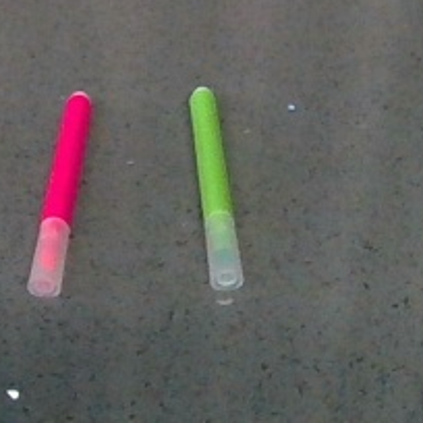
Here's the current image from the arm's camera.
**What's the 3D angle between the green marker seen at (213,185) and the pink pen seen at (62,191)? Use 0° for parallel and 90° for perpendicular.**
5°

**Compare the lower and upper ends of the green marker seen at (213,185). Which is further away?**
upper

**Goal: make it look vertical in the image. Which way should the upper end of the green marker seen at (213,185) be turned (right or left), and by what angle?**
turn it 8° right

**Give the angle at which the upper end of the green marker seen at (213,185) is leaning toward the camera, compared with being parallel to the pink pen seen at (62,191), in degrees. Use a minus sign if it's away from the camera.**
0

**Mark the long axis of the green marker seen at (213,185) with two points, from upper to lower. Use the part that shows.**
(200,88) and (227,290)

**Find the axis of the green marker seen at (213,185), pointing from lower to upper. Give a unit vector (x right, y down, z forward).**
[-0.09, -0.74, 0.67]

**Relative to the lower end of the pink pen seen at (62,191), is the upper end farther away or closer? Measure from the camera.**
farther away

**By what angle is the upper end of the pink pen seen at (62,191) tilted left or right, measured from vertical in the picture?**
11° right

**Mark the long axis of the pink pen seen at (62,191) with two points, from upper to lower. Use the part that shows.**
(81,92) and (41,296)

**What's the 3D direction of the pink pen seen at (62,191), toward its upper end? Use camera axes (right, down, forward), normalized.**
[0.01, -0.75, 0.66]

